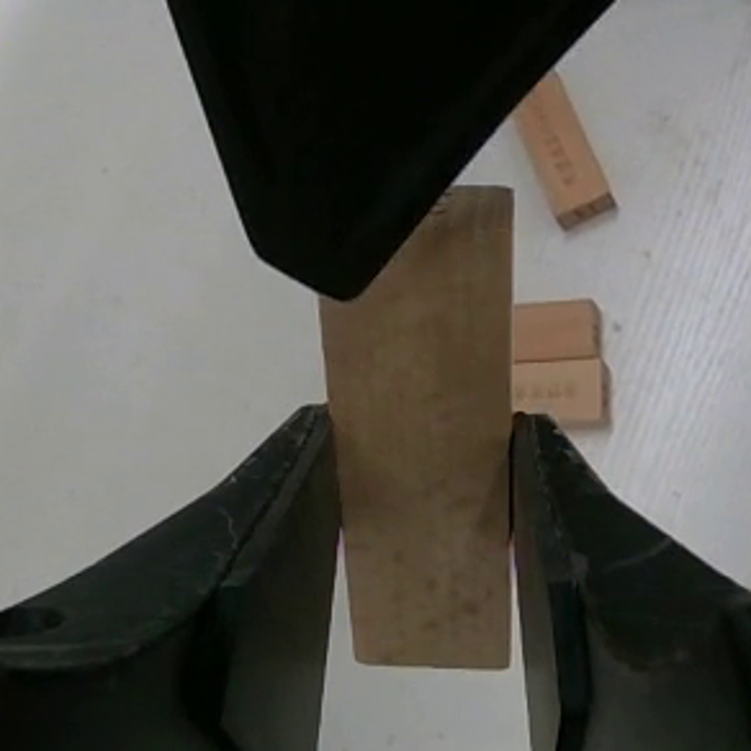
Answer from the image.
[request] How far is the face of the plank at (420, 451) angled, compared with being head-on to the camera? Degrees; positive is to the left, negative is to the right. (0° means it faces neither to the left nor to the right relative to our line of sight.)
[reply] 2
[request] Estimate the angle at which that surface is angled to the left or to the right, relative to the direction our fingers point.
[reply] 0 degrees.
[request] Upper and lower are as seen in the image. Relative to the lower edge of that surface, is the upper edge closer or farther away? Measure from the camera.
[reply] Closer.
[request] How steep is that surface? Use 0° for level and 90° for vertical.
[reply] 47 degrees.
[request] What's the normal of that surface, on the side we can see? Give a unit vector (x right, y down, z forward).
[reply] (-0.07, 0.47, -0.88)
